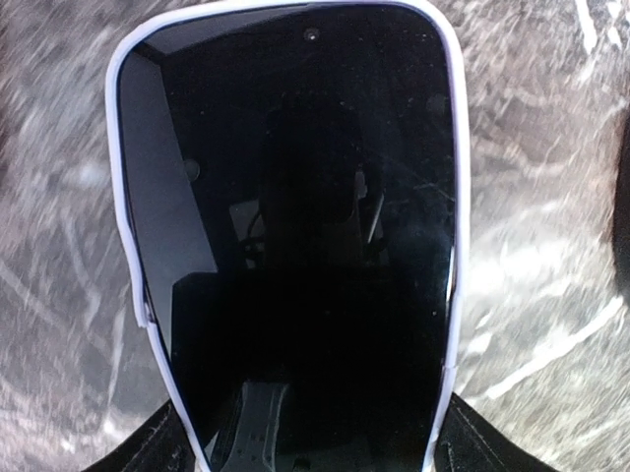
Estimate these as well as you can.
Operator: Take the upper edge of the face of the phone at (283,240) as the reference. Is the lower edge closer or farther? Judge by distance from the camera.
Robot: farther
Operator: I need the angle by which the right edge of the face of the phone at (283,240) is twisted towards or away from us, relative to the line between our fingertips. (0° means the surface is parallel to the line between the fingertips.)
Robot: 0 degrees
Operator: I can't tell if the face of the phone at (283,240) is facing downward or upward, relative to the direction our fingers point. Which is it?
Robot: upward
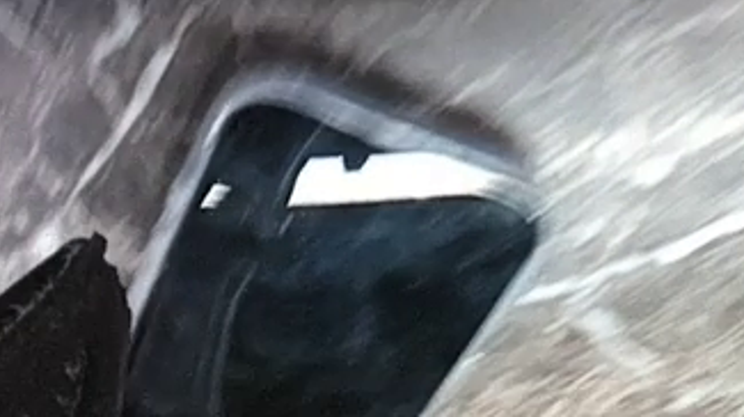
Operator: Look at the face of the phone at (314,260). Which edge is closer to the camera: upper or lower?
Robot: the upper edge
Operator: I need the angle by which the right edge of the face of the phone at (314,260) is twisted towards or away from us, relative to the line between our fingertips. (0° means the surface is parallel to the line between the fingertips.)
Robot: 5 degrees away from us
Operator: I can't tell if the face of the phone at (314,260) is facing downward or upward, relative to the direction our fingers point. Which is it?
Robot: upward
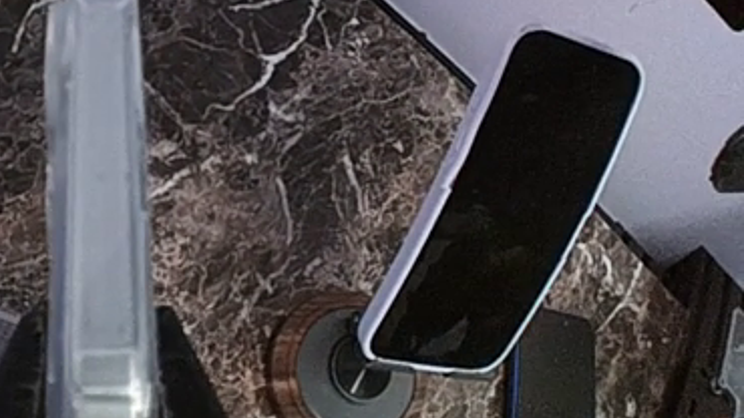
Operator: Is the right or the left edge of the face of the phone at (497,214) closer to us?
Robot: the left edge
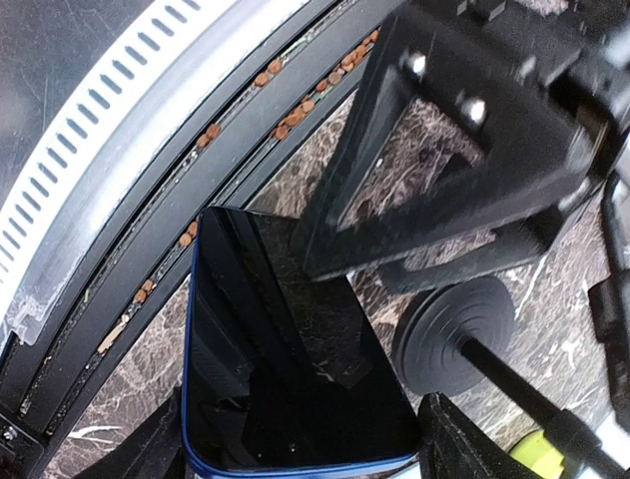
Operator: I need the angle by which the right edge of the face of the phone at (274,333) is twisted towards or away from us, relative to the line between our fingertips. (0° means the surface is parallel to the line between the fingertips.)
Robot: 8 degrees away from us
